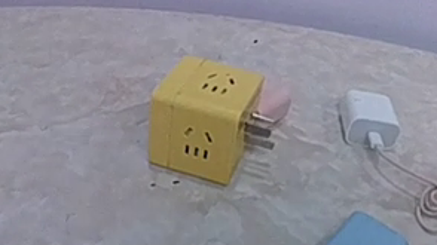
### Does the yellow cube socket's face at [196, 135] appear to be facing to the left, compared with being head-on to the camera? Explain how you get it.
Normal (right, down, forward): [-0.32, 0.51, -0.80]
Result: yes

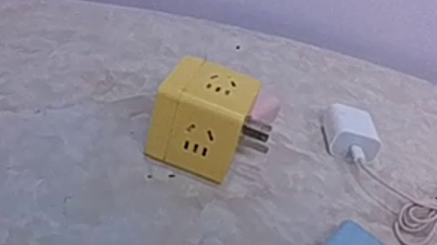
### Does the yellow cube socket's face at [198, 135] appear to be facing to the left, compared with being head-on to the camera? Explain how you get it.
Normal (right, down, forward): [-0.27, 0.48, -0.83]
Result: yes

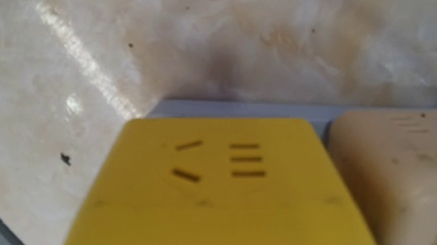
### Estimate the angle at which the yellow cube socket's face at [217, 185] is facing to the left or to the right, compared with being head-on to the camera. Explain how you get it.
Normal (right, down, forward): [0.02, -0.91, -0.42]
Result: 2 degrees right

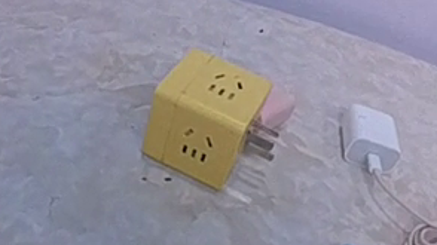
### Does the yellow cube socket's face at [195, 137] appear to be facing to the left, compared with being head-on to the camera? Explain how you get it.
Normal (right, down, forward): [-0.37, 0.53, -0.77]
Result: yes

